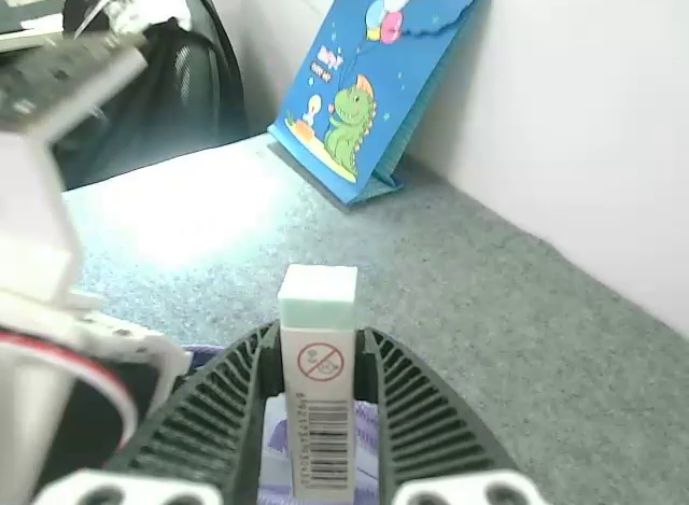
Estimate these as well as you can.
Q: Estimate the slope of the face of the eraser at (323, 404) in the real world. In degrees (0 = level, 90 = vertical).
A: 75°
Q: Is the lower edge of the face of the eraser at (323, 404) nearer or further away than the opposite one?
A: further away
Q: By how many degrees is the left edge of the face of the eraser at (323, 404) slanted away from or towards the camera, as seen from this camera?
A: away from the camera by 6°
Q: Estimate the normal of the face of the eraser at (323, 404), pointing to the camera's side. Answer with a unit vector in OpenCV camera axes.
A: [-0.05, 0.47, -0.88]
